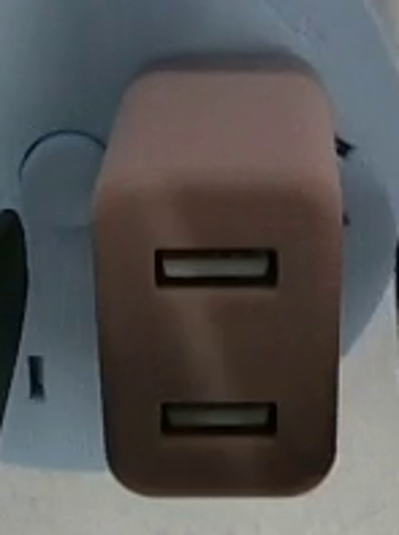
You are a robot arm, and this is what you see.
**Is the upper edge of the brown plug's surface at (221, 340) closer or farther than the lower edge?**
Closer

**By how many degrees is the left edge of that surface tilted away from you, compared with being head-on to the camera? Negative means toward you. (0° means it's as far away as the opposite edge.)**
2

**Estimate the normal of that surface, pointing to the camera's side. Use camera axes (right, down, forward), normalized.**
(-0.05, 0.43, -0.90)

